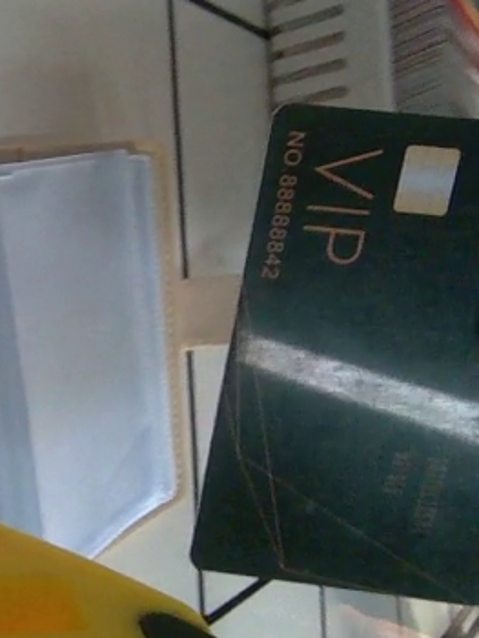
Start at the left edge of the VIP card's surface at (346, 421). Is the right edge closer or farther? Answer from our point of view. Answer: farther
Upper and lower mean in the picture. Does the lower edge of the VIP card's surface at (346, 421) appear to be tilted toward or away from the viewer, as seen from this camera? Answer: away
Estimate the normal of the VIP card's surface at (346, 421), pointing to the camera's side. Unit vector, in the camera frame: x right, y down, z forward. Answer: x=0.19, y=0.15, z=-0.97
